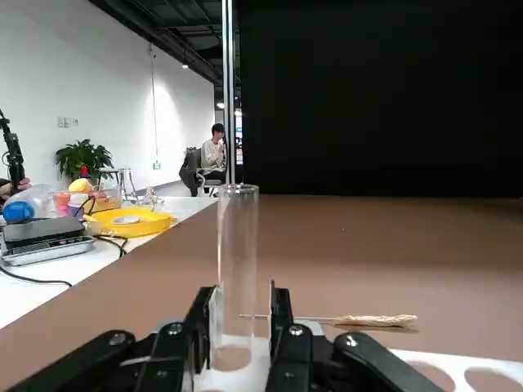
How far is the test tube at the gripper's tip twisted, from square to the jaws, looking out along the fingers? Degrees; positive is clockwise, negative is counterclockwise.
3

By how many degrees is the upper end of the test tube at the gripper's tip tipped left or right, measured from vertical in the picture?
right by 2°

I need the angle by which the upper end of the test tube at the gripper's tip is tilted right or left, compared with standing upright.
right by 4°

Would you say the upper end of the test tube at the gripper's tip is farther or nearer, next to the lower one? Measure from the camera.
nearer

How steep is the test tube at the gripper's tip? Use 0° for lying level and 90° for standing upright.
86°

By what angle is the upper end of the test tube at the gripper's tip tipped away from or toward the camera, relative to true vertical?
away from the camera by 2°

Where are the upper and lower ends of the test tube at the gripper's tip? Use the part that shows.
(240, 184) and (232, 371)

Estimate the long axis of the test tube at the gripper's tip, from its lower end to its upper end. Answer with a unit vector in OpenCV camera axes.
[0.05, -0.99, -0.10]

